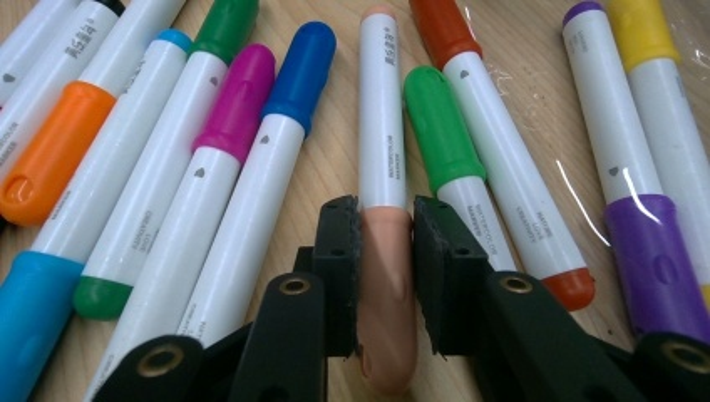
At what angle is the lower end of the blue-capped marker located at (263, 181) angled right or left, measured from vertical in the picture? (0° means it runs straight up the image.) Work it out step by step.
Ends: lower (202, 345); upper (324, 24)
Result: left by 21°
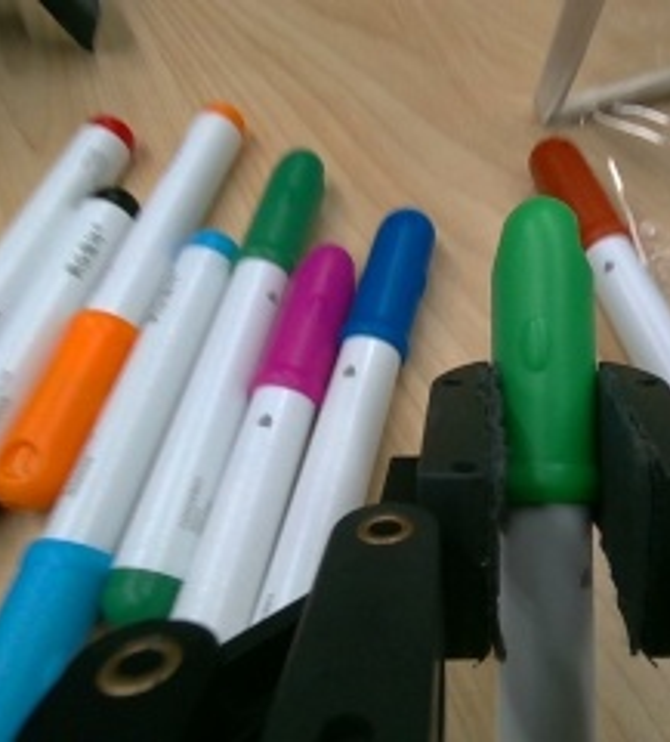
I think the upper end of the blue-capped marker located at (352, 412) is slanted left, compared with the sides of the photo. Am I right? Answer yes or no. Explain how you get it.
Ends: upper (420, 212); lower (279, 627)
Result: no
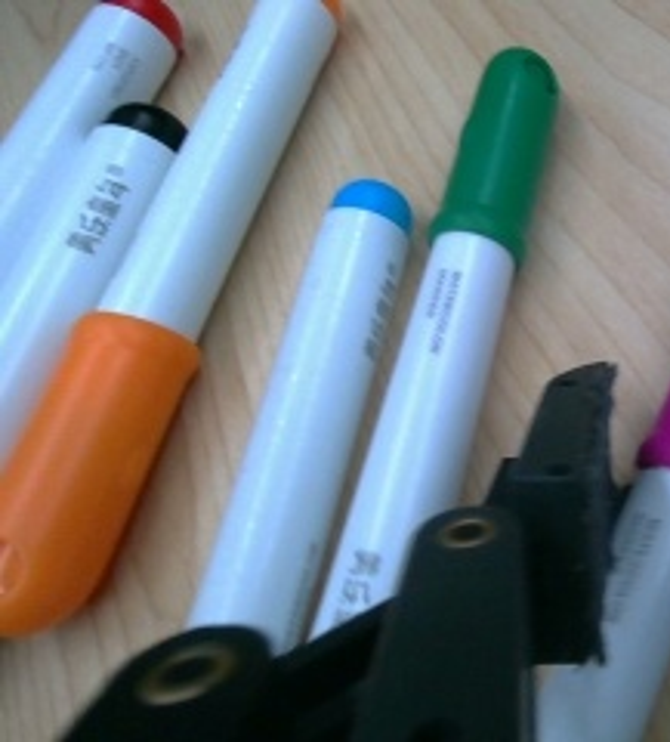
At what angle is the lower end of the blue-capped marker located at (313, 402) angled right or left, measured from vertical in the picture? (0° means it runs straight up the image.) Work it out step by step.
Ends: lower (238, 647); upper (381, 183)
Result: left by 17°
